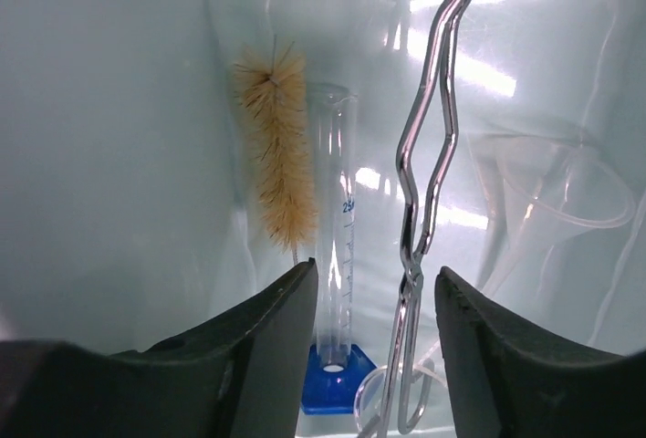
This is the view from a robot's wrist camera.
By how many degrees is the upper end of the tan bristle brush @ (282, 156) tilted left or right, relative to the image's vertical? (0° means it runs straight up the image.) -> left by 7 degrees
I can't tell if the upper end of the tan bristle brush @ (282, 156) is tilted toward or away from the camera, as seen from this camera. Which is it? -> toward
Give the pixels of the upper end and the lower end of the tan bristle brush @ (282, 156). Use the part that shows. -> (267, 38) and (295, 263)
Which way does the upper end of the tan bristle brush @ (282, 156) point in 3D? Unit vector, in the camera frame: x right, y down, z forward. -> [-0.05, -0.80, -0.59]
